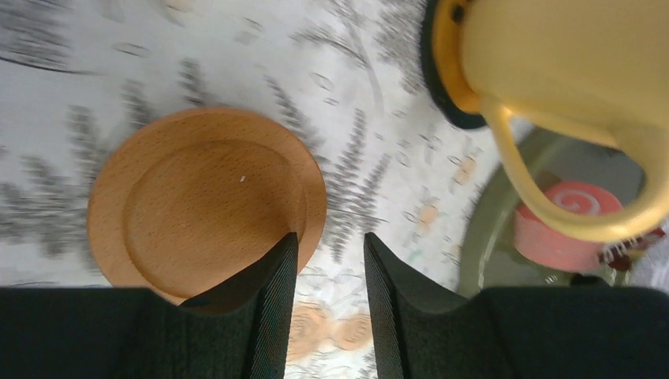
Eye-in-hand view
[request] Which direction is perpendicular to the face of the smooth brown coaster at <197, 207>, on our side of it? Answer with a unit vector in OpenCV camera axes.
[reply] x=0.42, y=0.36, z=-0.83
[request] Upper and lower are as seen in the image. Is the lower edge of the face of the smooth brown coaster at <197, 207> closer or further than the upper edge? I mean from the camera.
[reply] further
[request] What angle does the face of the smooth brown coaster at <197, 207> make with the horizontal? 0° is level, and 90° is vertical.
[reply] 1°
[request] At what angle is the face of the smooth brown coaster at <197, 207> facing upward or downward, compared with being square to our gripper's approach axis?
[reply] up by 26°
